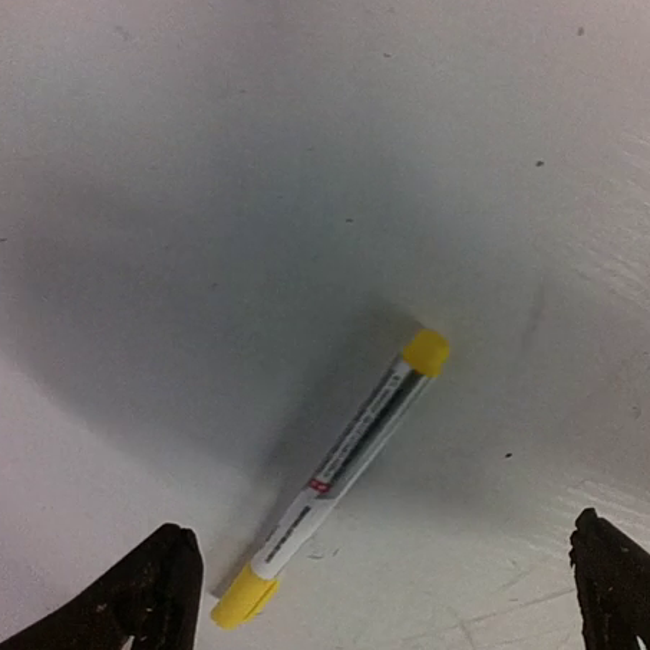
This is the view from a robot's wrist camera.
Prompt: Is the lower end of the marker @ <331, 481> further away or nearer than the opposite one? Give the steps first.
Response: Ends: lower <220, 626>; upper <437, 333>
Axis, upper to lower (right, down, forward): (-0.49, 0.80, 0.35)
Result: Further away.

